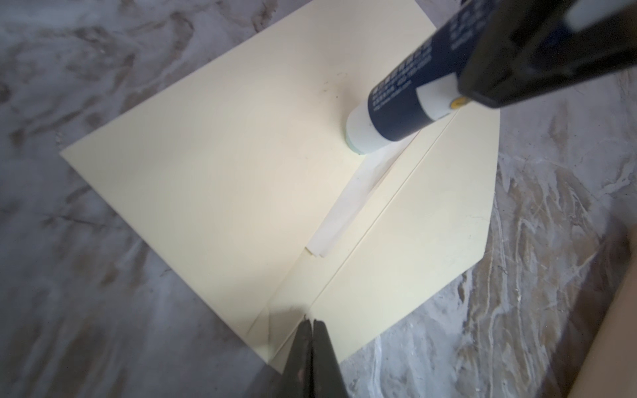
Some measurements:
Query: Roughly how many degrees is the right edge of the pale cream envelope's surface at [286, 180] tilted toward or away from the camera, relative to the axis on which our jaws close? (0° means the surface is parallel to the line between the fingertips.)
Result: away by 17°
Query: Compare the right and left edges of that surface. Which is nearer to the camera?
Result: left
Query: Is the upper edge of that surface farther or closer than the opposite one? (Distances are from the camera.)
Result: farther
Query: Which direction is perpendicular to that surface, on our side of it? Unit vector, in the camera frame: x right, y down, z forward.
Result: x=0.32, y=-0.22, z=-0.92
